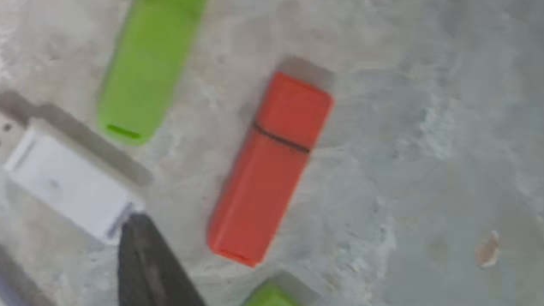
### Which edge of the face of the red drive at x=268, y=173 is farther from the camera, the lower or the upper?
the lower edge

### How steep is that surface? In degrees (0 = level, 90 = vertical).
2 deg

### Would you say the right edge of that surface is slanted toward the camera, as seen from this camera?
no

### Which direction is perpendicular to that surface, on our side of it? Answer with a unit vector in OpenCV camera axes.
x=0.36, y=0.46, z=-0.81

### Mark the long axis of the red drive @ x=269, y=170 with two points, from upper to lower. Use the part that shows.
x=306, y=81 and x=230, y=263

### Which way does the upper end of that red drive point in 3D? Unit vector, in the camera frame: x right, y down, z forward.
x=0.42, y=-0.86, z=-0.30

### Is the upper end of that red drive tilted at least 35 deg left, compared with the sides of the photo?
no

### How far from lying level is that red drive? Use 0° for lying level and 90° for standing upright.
2 deg

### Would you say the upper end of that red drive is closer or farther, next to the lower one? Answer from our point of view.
closer

